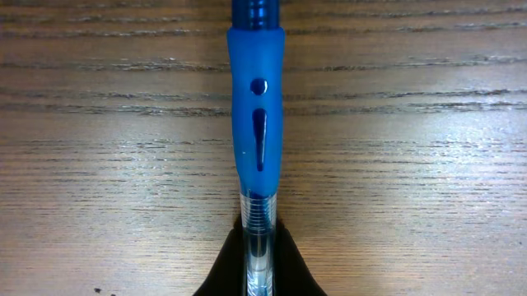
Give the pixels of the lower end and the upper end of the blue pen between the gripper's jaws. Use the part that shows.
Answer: (260,295) and (255,0)
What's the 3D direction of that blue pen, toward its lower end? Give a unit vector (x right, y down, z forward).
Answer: [0.01, 0.88, 0.48]
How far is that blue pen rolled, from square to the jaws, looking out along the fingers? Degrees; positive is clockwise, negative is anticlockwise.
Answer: -1
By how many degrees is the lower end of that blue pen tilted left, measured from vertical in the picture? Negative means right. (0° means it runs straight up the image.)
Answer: -1
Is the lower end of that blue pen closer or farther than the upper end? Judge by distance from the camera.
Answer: farther
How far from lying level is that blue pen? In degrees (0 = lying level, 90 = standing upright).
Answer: 7°
